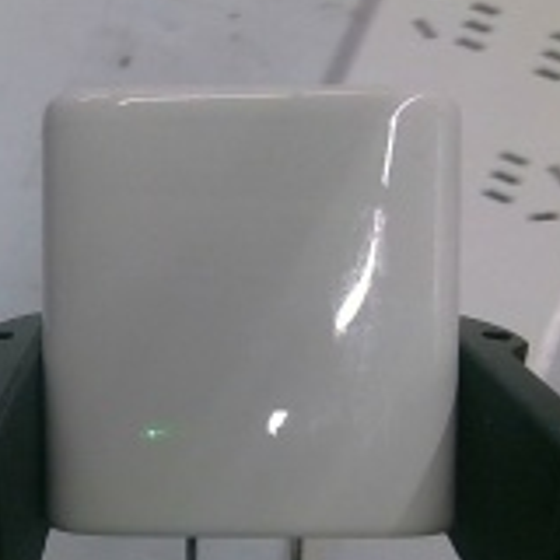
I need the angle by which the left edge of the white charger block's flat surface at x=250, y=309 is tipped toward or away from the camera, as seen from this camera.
4° toward the camera
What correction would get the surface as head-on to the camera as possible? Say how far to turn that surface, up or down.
0°
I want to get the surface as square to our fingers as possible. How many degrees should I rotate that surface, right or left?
turn it 2° right
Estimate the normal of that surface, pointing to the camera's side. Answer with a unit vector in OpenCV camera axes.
[0.11, -0.03, -0.99]
